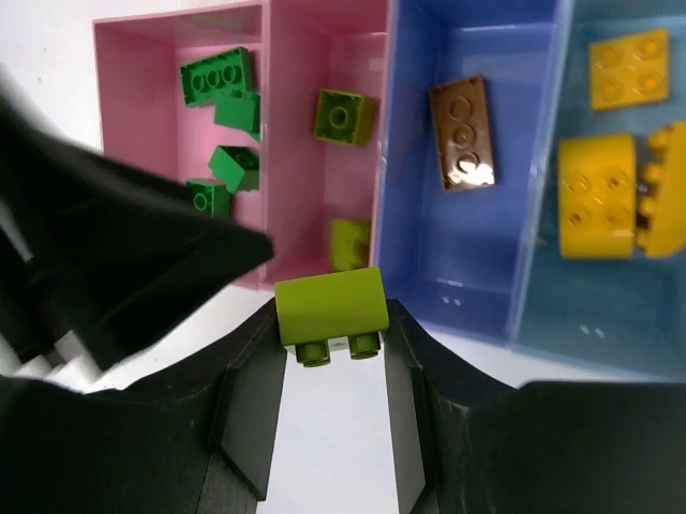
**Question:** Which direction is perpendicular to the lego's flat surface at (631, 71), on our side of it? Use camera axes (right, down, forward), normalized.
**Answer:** x=-0.51, y=0.16, z=-0.85

